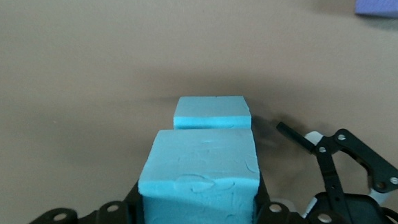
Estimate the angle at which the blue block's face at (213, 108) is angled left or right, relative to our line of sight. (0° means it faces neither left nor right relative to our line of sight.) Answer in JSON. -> {"direction": "right", "degrees": 2}
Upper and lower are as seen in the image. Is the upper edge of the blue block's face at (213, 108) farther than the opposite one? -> Yes.
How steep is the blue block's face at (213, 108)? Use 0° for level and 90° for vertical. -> 89°.
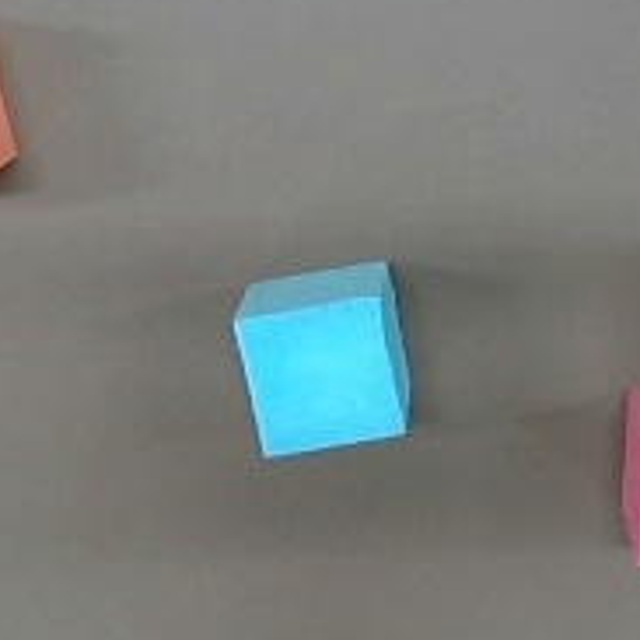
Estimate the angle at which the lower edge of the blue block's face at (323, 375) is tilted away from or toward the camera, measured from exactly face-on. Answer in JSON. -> {"direction": "away", "degrees": 19}
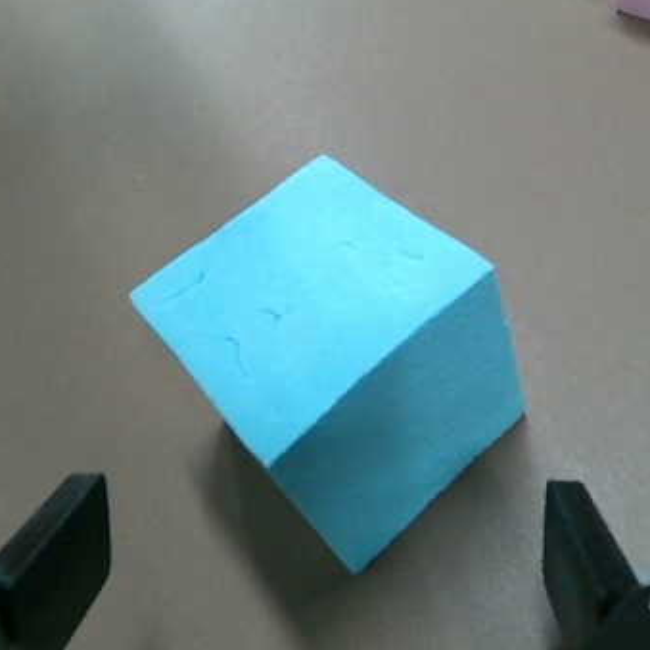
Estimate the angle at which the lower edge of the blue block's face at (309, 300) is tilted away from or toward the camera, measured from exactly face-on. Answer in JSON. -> {"direction": "toward", "degrees": 39}
